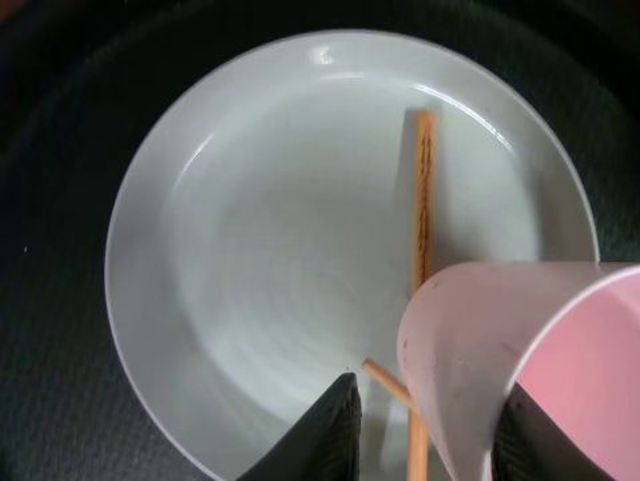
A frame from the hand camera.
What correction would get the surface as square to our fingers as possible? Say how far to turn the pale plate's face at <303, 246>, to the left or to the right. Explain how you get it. Normal (right, down, forward): (-0.23, 0.09, -0.97)
Fingers: (0.22, -0.44, 0.87)
Result: Turn it left by 1 degree
